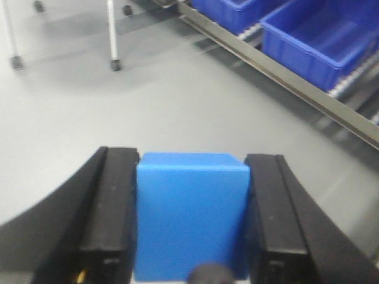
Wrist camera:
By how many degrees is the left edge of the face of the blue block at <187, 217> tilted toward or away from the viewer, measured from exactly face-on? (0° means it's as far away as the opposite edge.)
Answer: 0°
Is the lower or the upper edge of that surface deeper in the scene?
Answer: the lower edge
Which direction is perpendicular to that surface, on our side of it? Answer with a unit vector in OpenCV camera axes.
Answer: (0.01, 0.33, -0.94)
